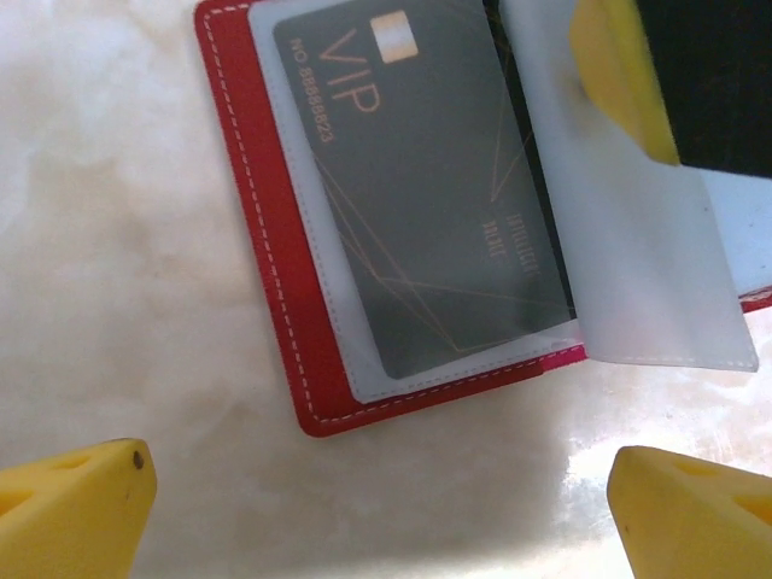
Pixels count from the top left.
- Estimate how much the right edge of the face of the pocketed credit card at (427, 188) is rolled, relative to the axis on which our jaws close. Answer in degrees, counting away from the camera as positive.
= 2
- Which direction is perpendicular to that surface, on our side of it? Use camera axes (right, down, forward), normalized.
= x=0.05, y=0.02, z=-1.00
